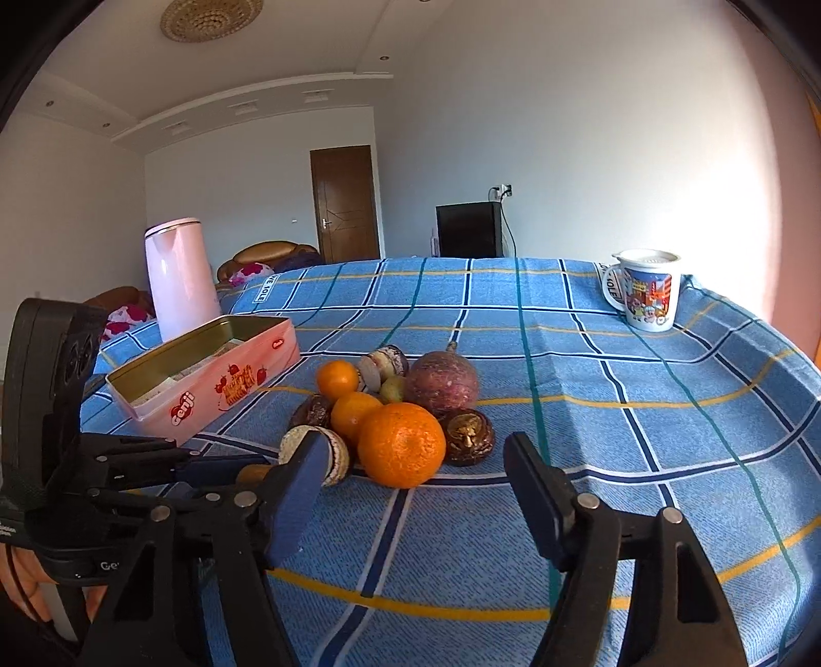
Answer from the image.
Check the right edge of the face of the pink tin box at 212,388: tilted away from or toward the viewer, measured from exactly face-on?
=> away from the viewer
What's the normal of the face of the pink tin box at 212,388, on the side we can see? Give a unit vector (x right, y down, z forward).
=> (0.91, 0.04, -0.42)
